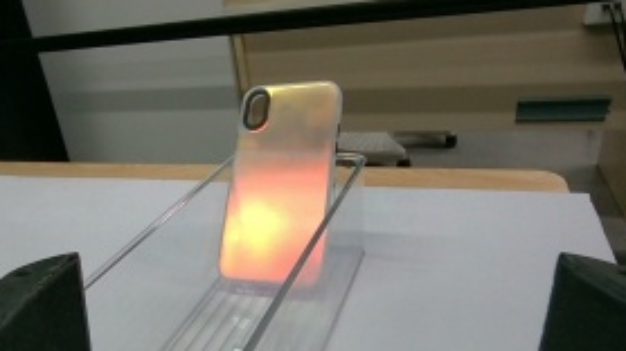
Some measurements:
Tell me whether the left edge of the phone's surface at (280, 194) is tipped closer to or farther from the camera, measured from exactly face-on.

farther

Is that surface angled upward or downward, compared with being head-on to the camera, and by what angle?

14 degrees up

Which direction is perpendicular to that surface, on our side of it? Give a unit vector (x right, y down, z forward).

x=-0.24, y=-0.27, z=-0.93

